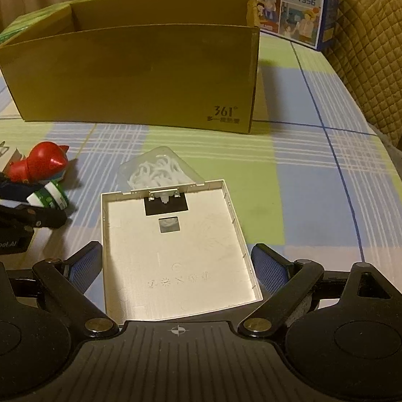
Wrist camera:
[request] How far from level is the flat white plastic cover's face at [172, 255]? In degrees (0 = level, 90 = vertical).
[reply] 6°
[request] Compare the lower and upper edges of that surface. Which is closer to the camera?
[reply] the lower edge
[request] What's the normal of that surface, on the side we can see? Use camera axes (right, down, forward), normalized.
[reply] [0.09, -0.55, -0.83]
